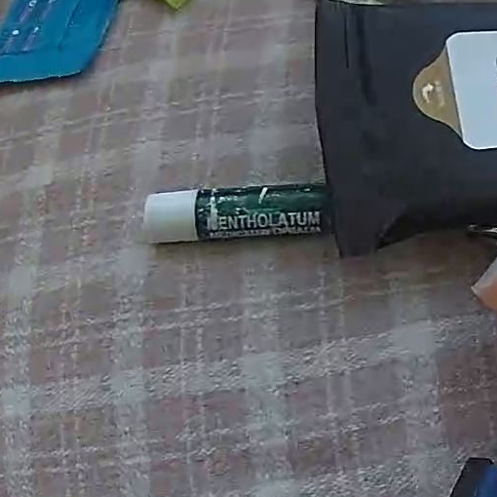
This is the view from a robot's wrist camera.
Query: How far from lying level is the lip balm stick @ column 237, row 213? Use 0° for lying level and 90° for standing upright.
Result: 0 degrees
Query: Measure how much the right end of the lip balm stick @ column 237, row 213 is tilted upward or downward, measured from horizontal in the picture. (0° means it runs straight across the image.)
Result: up by 4 degrees
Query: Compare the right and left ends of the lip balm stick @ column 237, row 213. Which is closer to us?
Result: right
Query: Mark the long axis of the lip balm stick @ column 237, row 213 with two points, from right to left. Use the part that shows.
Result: column 331, row 207 and column 143, row 222
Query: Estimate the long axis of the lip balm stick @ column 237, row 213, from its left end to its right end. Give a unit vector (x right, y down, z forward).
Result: (0.99, -0.05, -0.16)
